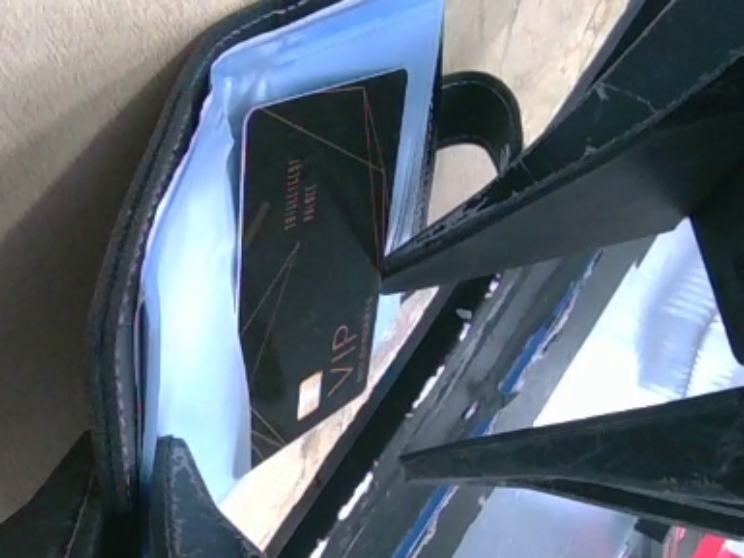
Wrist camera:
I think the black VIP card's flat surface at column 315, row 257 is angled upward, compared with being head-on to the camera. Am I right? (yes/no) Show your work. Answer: Normal (right, down, forward): (0.83, 0.30, -0.47)
Result: No
